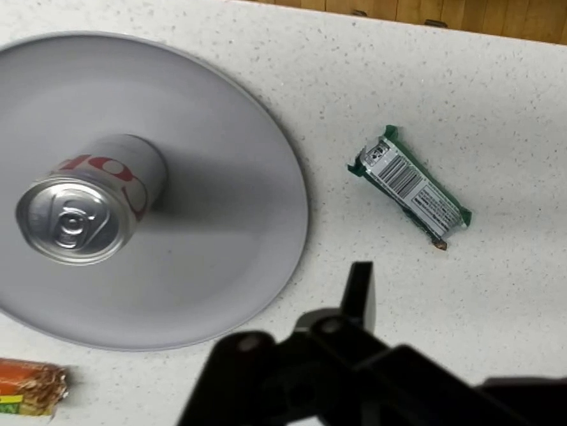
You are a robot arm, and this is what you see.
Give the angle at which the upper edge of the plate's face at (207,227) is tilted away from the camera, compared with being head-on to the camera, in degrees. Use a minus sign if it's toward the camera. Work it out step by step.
Normal (right, down, forward): [0.00, 0.42, -0.91]
Result: -27
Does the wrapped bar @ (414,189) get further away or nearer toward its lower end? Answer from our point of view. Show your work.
Ends: lower (459,235); upper (368,142)
Axis, upper to lower (right, down, forward): [0.73, 0.62, 0.28]
Result: further away
